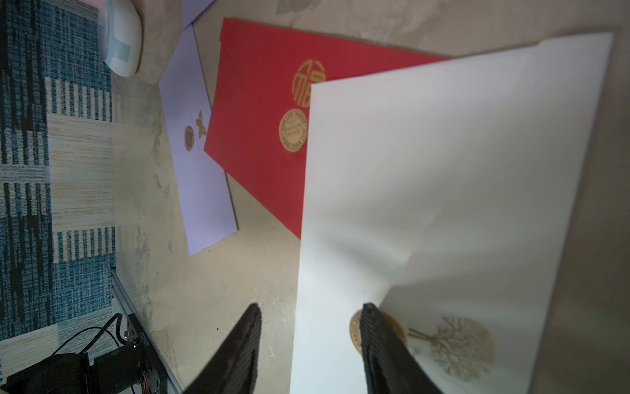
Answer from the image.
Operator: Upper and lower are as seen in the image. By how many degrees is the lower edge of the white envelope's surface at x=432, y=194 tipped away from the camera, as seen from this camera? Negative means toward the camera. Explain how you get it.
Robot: Normal (right, down, forward): (-0.61, 0.08, -0.79)
Result: 4
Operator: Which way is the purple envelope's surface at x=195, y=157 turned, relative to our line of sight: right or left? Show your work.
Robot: Normal (right, down, forward): (-0.63, 0.05, -0.78)
Result: Left
